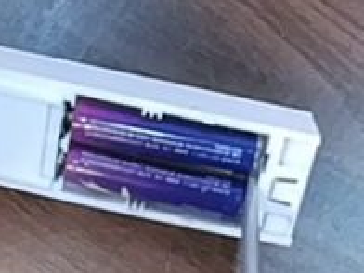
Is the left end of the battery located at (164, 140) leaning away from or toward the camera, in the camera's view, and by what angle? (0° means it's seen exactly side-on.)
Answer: 0°.
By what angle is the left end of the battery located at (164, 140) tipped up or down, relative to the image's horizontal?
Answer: Up by 12°.
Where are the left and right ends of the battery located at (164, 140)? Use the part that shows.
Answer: (70, 120) and (258, 160)
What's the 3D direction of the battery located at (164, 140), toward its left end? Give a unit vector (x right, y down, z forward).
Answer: [-0.98, -0.21, -0.02]
